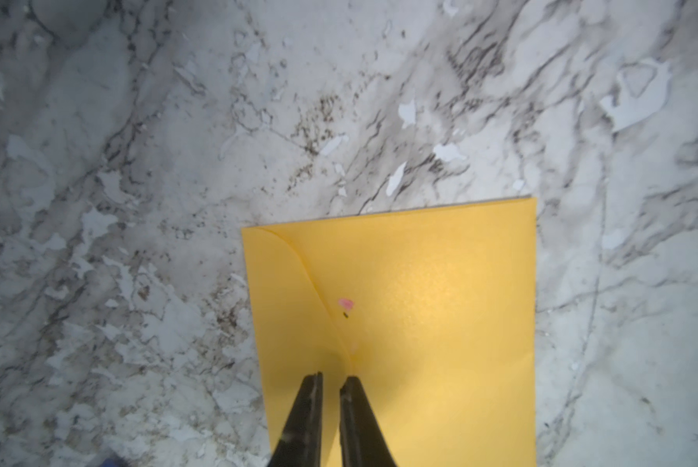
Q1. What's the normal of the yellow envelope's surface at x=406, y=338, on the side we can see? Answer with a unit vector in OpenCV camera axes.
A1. x=0.07, y=0.12, z=-0.99

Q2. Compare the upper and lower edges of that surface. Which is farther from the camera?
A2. the lower edge

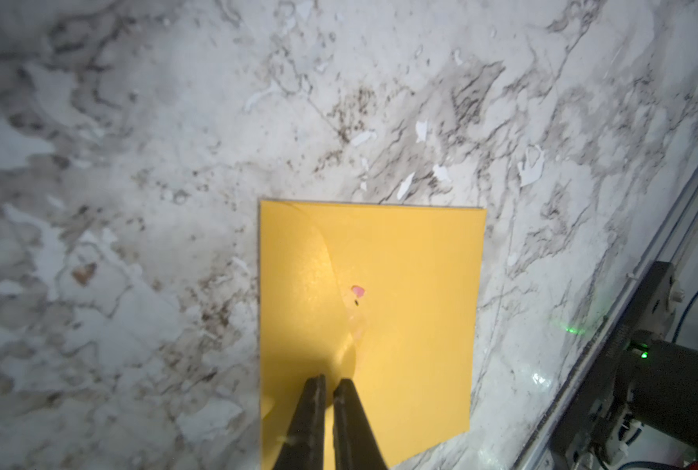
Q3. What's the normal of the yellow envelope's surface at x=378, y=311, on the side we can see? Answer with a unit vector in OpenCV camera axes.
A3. x=0.53, y=0.11, z=-0.84

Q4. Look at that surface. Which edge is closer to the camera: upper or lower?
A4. the upper edge

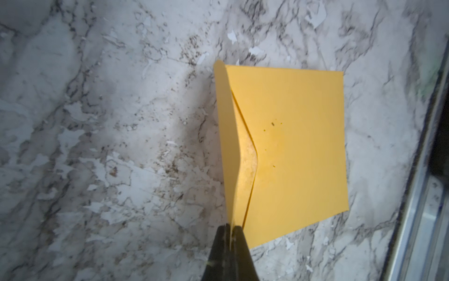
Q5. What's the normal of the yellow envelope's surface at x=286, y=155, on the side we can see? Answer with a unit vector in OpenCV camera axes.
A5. x=0.29, y=0.00, z=-0.96

